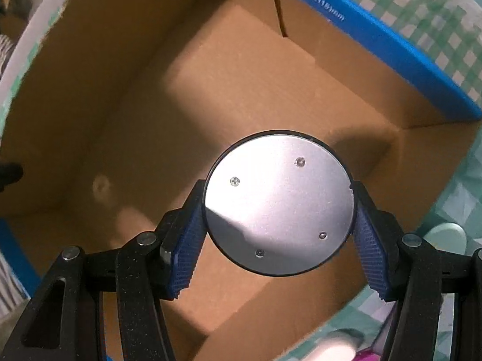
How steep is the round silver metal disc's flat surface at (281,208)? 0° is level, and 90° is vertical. 5°
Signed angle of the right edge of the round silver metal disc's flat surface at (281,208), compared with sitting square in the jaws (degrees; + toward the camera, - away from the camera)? -1
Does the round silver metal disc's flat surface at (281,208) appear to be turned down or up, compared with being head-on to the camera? Down
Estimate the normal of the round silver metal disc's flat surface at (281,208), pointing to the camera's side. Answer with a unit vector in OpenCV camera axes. x=-0.12, y=0.13, z=-0.98
